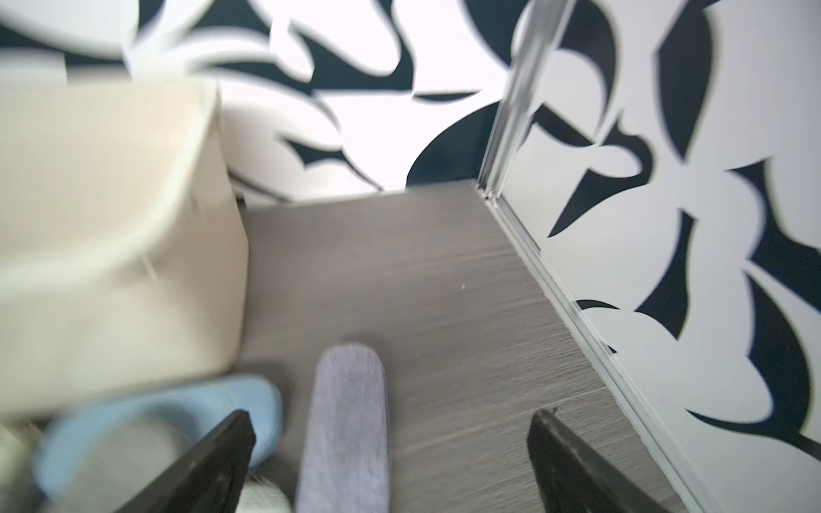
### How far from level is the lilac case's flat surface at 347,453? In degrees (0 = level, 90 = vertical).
5 degrees.

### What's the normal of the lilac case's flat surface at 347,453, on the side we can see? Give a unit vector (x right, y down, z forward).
x=0.13, y=-0.64, z=-0.76

